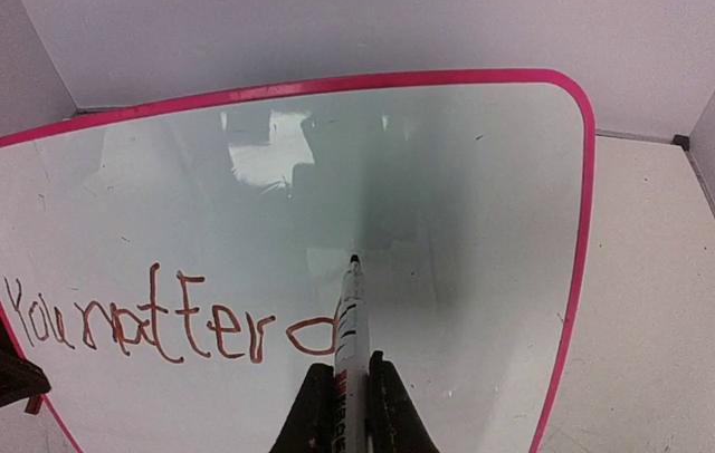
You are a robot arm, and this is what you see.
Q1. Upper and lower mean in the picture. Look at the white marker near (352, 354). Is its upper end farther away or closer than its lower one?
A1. farther away

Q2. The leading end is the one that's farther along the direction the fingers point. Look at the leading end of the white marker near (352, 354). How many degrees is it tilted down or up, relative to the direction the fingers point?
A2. down by 17 degrees

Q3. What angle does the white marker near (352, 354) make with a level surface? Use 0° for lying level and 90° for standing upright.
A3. 40 degrees

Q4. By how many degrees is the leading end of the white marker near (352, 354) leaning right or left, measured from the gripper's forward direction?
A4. right by 1 degree

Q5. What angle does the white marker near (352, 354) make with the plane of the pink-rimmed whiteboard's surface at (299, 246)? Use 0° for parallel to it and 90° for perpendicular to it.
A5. 85 degrees

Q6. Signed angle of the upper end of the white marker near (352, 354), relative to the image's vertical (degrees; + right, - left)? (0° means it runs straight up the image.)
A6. 1

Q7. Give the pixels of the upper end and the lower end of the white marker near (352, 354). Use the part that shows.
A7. (353, 256) and (351, 452)

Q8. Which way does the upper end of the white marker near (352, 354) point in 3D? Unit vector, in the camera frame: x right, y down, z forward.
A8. x=-0.01, y=-0.26, z=0.97

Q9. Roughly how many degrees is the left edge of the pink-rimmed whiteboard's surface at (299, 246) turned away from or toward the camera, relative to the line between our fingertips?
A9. away by 1 degree

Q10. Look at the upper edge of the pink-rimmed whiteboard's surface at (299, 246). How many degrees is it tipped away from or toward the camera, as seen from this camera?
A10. toward by 23 degrees

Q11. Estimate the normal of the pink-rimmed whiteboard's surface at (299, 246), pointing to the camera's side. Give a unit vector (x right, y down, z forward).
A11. x=0.01, y=0.34, z=-0.94

